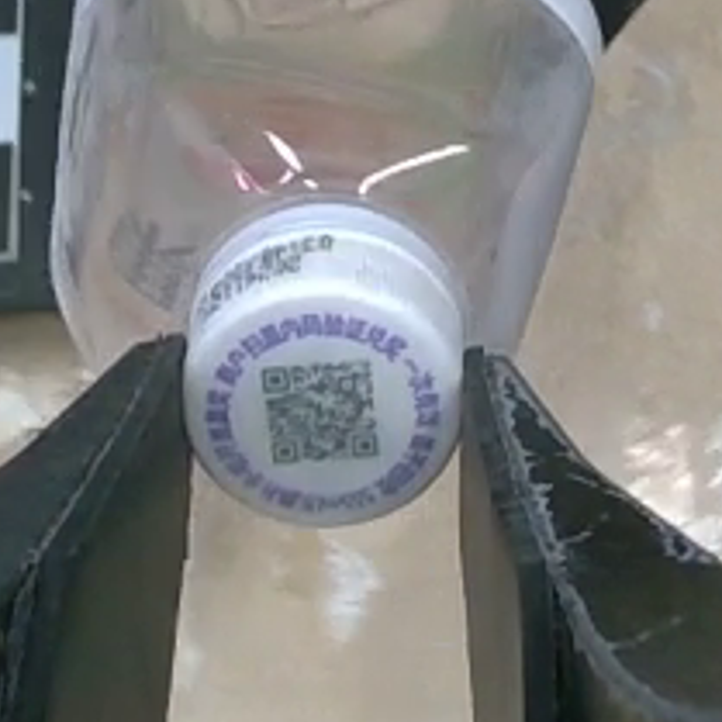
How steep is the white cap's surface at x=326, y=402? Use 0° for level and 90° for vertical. 52°
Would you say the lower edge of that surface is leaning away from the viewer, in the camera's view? yes
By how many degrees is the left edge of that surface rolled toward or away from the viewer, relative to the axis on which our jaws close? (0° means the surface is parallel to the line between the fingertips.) toward the viewer by 1°
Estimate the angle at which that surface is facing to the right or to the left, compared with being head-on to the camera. 0°
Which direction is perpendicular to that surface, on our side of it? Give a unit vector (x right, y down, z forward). x=0.02, y=0.52, z=-0.86
